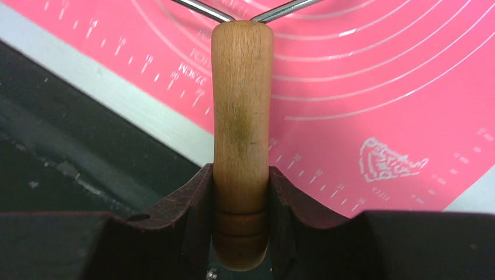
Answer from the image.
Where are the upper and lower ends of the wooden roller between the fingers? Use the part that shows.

<246, 20> and <237, 270>

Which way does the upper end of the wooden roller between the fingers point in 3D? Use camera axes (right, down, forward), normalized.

[0.04, -0.99, -0.13]

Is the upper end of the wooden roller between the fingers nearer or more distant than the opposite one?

Nearer.

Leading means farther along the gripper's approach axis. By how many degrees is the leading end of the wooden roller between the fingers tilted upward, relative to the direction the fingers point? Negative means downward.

48

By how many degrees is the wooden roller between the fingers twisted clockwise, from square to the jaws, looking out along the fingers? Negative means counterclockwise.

3

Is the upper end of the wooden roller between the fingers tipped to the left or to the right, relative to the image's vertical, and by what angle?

Right by 2°.

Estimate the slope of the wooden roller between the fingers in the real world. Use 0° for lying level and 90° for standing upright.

11°.

